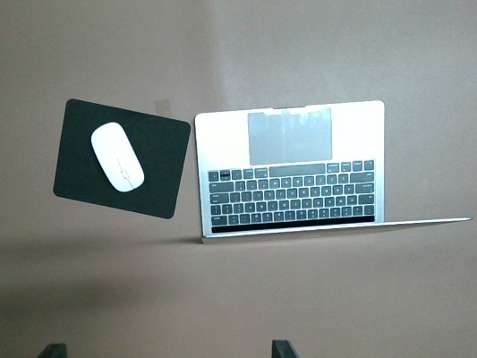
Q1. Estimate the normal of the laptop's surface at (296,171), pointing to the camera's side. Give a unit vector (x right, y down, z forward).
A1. [0.11, 0.03, -0.99]

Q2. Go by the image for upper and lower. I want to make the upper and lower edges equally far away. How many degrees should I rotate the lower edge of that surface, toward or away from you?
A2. turn it toward me by 1°

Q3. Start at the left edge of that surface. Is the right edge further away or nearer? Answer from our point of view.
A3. further away

